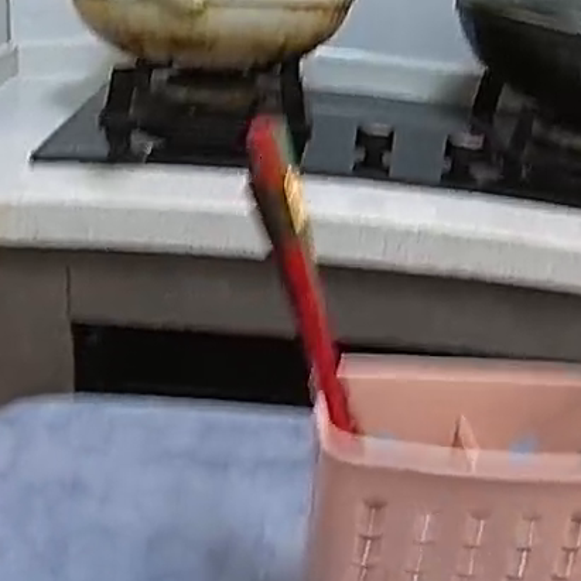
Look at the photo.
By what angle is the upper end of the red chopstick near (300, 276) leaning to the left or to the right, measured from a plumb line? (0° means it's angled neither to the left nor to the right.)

To the left by 20 degrees.

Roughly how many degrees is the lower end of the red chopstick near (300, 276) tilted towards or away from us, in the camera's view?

Away from us by 9 degrees.

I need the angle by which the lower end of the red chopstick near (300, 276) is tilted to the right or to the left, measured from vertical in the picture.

To the right by 15 degrees.

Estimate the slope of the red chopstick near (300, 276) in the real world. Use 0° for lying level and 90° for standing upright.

67 degrees.

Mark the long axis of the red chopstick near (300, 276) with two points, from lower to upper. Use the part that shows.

(342, 436) and (254, 118)

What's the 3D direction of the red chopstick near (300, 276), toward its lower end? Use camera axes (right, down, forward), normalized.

[0.26, 0.95, 0.17]

